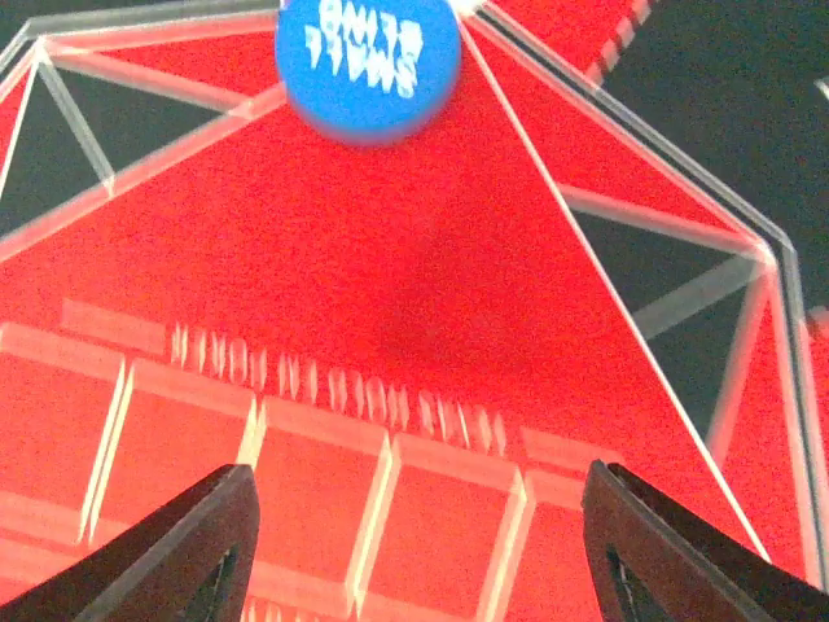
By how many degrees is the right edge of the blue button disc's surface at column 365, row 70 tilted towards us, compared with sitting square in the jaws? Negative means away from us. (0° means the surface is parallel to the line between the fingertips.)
1

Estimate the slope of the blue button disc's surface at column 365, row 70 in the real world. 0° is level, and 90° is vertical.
4 degrees

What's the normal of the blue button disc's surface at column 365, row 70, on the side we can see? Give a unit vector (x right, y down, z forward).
(-0.03, 0.05, -1.00)

